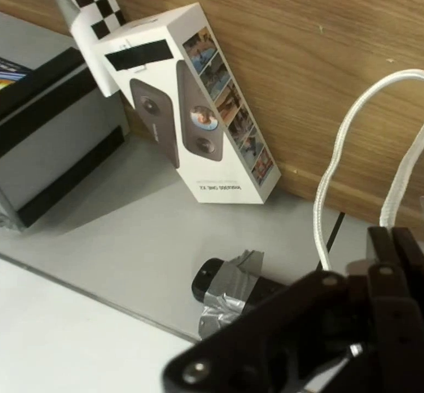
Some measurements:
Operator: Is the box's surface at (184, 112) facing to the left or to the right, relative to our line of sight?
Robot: left
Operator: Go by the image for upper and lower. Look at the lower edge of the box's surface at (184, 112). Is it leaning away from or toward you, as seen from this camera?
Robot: away
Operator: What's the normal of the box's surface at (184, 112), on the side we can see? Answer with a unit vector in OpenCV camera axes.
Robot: [-0.46, 0.69, -0.56]
